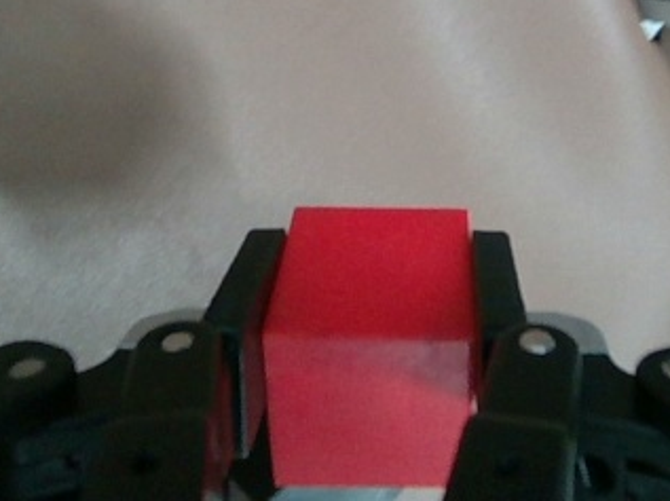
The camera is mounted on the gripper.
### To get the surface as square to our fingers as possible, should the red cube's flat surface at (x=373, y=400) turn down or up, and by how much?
turn it up by 14°

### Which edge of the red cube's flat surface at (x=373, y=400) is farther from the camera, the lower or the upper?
the lower edge

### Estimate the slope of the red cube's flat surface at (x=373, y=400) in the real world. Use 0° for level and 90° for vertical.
41°

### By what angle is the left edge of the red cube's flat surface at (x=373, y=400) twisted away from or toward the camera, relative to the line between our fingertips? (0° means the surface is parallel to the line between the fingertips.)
0°

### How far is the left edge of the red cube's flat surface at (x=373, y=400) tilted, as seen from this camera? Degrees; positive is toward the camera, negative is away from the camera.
-4

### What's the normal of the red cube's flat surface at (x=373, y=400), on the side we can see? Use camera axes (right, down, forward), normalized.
(-0.09, 0.58, -0.81)

